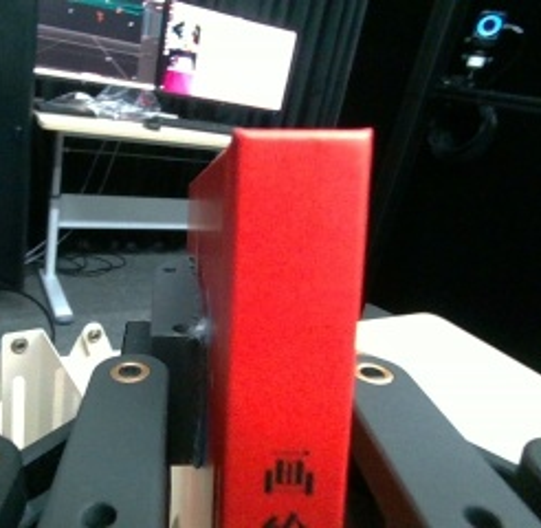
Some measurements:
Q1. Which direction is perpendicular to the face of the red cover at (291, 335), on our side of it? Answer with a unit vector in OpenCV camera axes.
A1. x=0.17, y=0.14, z=-0.97

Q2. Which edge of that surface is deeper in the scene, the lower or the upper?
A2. lower

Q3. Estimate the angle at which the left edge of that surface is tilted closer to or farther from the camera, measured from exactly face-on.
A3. 13 deg closer

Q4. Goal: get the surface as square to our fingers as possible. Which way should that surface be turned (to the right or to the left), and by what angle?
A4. turn it 1 deg right

